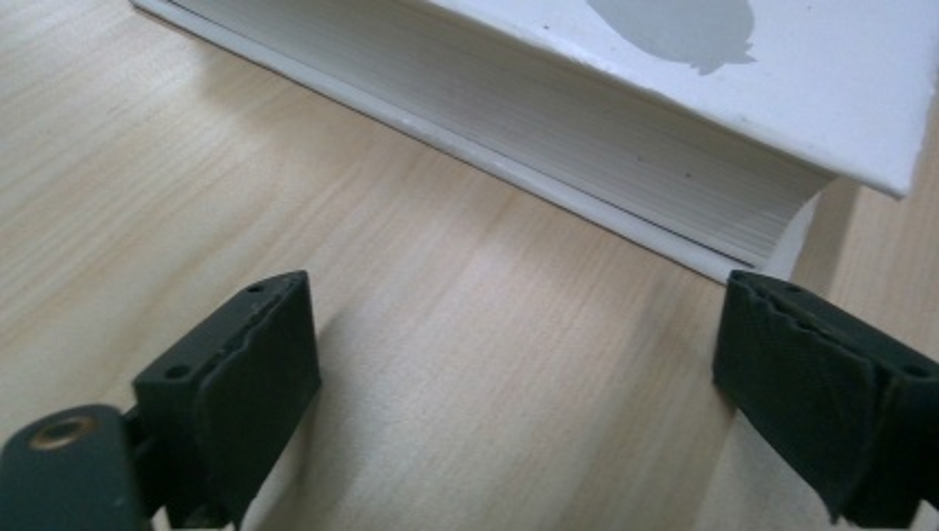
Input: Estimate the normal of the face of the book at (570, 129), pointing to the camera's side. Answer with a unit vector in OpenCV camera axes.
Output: (-0.48, 0.75, -0.45)
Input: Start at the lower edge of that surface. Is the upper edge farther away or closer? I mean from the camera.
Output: Closer.
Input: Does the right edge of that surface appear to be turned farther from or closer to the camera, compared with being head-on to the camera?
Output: Closer.
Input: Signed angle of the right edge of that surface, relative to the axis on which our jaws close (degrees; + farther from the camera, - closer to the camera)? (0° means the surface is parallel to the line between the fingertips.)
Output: -29
